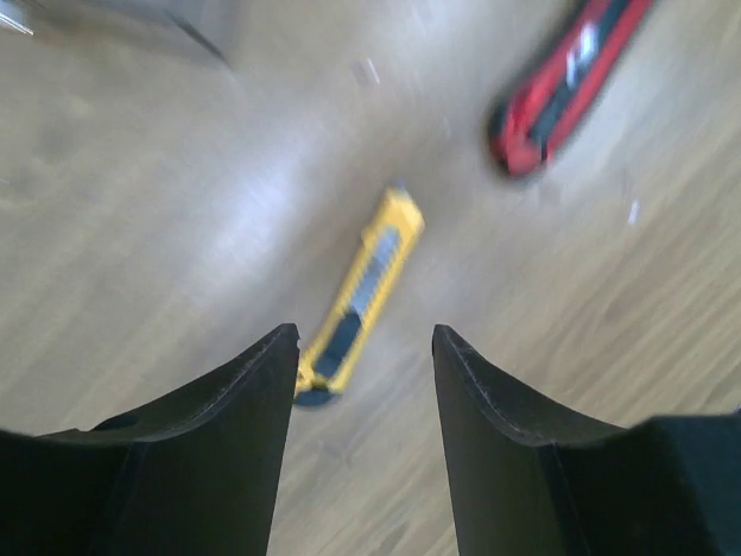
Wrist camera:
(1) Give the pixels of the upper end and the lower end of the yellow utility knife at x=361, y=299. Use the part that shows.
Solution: x=413, y=193 and x=307, y=409
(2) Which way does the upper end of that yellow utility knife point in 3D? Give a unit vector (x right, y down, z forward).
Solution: (0.44, -0.89, -0.14)
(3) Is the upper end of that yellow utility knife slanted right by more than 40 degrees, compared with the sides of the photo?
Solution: No
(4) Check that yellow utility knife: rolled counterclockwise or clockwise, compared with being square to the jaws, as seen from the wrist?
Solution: Clockwise
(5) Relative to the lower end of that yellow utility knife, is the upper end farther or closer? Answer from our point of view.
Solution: Closer
